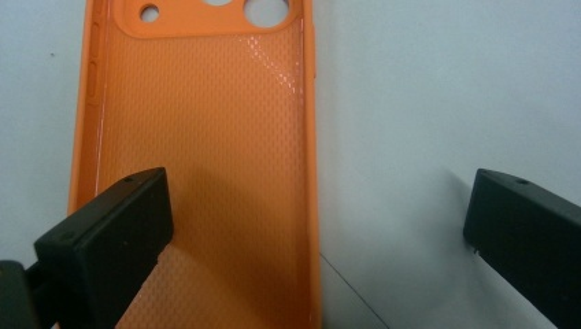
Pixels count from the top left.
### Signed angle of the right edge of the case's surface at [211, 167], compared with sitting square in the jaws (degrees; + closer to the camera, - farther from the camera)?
2

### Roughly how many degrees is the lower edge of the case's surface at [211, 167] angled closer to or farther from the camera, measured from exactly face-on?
closer by 10°

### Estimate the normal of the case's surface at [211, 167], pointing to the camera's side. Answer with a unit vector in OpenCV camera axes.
(-0.03, -0.17, -0.98)

